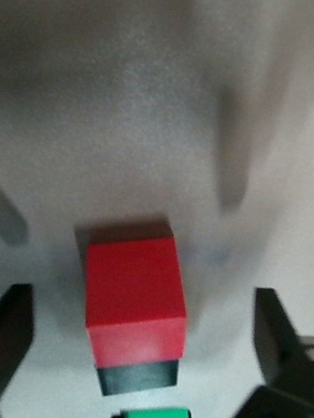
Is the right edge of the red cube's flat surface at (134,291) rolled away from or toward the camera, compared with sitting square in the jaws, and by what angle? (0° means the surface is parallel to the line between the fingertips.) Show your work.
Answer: Normal (right, down, forward): [0.05, -0.57, -0.82]
Line between the fingertips: [1.00, -0.02, -0.04]
Result: 5° away
